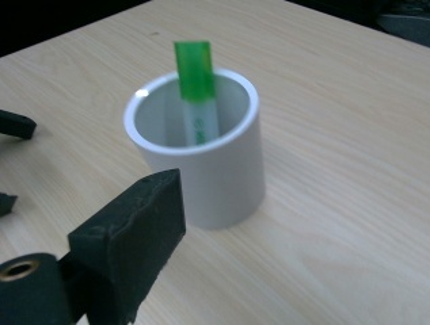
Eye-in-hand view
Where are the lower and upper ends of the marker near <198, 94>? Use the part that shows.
<202, 145> and <193, 40>
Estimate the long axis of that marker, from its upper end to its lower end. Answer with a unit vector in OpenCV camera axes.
x=0.05, y=0.82, z=0.57
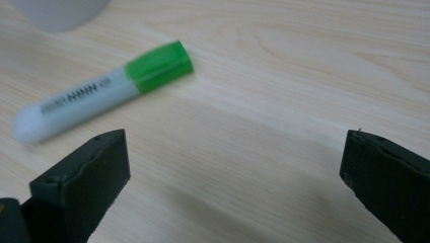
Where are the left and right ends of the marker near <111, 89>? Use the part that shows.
<12, 135> and <187, 54>
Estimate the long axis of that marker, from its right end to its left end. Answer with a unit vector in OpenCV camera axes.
x=-0.89, y=0.44, z=-0.09
